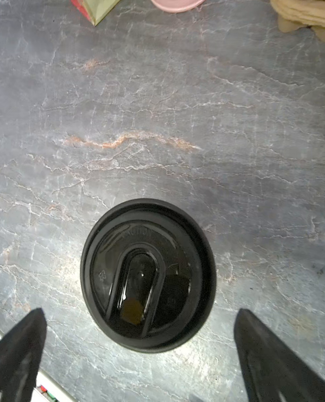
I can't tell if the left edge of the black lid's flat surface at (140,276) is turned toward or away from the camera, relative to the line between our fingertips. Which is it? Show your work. Normal (right, down, forward): [-0.13, -0.17, -0.98]
Line between the fingertips: [0.99, 0.00, 0.11]
Result: Away from the camera
